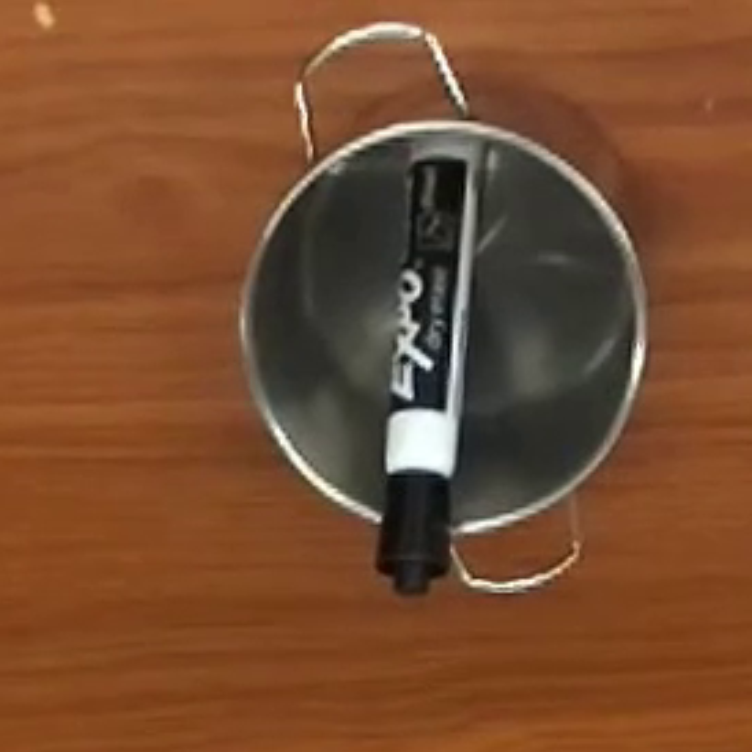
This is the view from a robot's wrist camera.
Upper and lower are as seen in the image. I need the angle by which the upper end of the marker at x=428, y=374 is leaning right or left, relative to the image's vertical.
5° right
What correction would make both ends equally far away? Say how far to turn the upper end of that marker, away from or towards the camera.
turn it 25° towards the camera
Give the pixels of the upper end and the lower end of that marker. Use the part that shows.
x=448, y=139 and x=409, y=594
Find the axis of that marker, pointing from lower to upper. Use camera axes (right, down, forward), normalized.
x=0.08, y=-0.90, z=0.42
